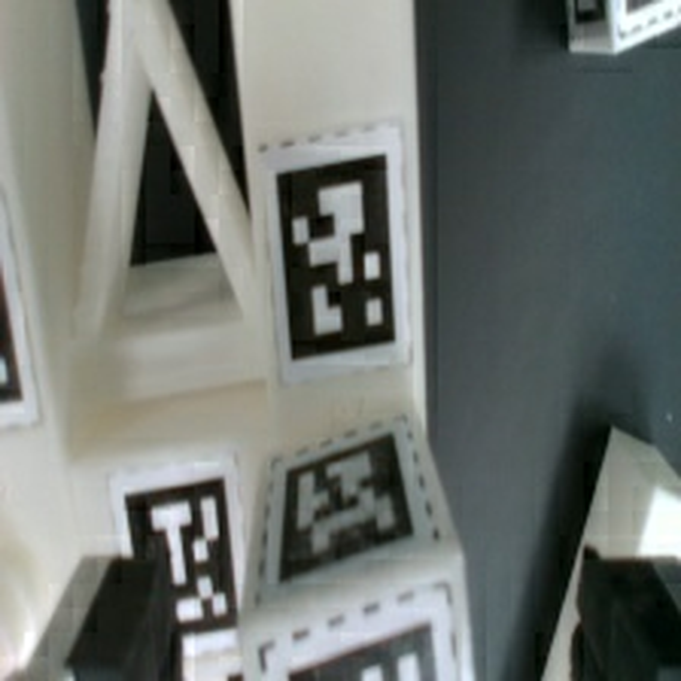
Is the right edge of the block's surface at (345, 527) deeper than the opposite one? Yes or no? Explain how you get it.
Normal (right, down, forward): x=-0.19, y=-0.93, z=-0.33
Result: no
